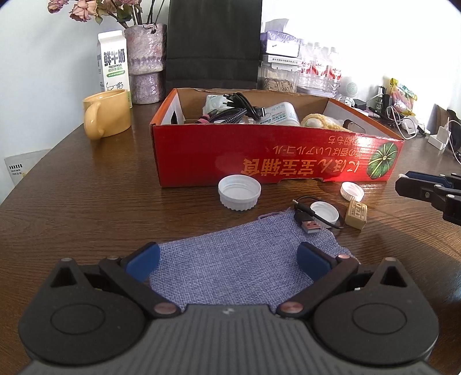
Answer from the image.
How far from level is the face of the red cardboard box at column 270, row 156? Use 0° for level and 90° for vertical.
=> 87 degrees
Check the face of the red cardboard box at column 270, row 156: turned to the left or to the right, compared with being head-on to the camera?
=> right
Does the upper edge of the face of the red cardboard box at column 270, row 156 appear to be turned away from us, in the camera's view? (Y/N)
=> N
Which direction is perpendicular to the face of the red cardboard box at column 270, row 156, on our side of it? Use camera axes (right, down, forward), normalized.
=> [0.13, 0.62, -0.77]
